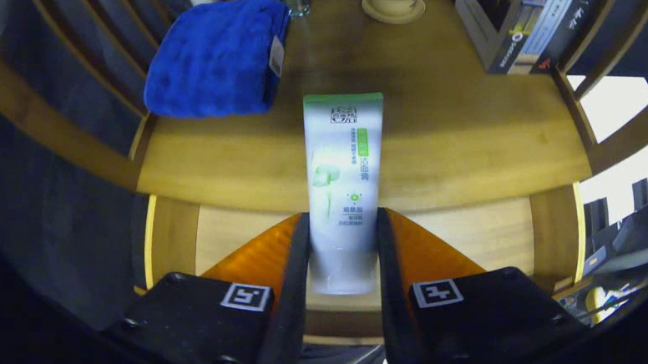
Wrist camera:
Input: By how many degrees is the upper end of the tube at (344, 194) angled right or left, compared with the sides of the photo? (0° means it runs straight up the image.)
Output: 1° right
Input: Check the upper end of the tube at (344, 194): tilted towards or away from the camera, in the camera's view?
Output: towards
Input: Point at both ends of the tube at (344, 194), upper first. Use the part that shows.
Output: (346, 92) and (341, 294)
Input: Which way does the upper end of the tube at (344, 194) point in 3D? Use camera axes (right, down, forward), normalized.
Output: x=0.02, y=-0.99, z=-0.14
